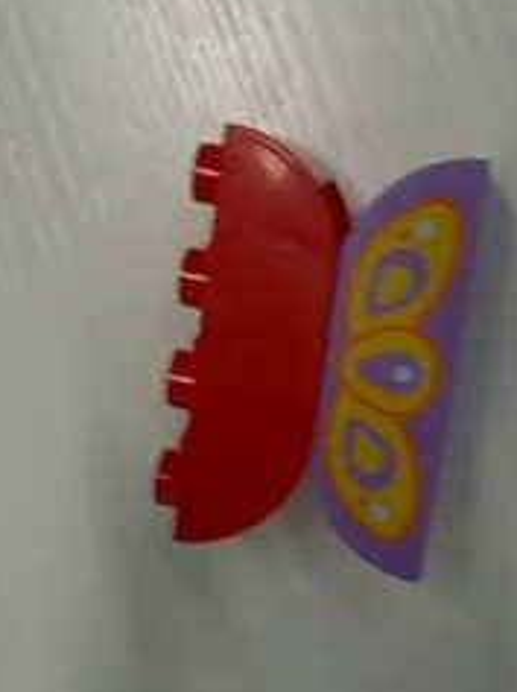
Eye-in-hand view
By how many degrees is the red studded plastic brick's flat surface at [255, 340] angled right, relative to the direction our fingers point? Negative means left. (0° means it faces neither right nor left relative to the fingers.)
-10

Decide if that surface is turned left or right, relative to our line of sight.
Left.

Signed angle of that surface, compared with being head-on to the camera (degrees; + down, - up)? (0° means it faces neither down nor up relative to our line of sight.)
10

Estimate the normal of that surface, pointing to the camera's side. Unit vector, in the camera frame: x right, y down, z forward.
[-0.19, 0.17, -0.97]

